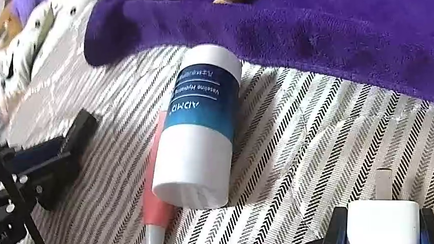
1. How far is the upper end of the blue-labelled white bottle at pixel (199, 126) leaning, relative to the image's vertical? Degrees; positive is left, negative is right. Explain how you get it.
Ends: upper (215, 45); lower (191, 208)
Result: -8
